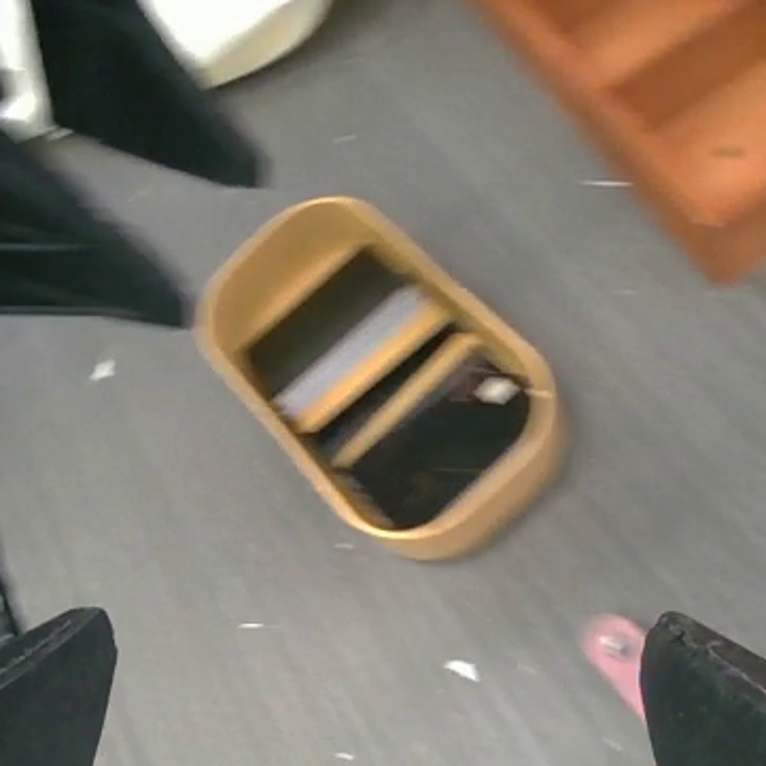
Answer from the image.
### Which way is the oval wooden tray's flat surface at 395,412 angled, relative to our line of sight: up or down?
Up.

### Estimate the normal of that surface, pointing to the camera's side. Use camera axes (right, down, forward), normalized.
[-0.37, -0.43, -0.83]

